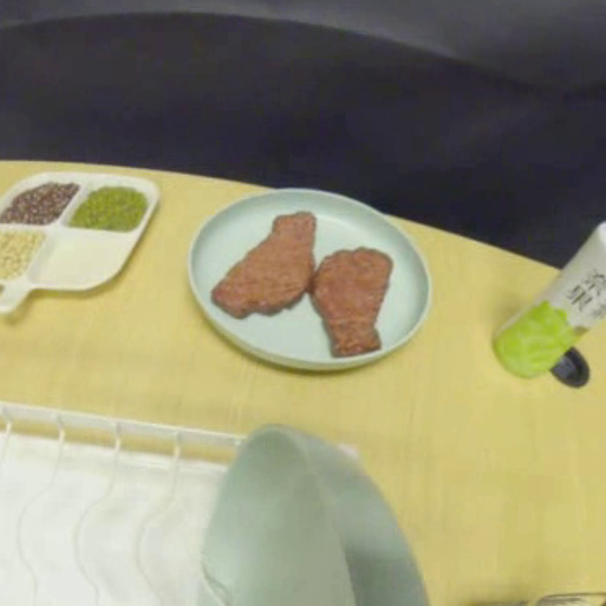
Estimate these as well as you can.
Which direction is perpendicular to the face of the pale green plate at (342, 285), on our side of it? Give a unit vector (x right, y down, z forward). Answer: x=0.16, y=-0.62, z=-0.77
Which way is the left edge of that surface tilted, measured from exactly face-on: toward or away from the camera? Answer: Toward
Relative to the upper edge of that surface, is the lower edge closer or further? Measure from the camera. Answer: Closer
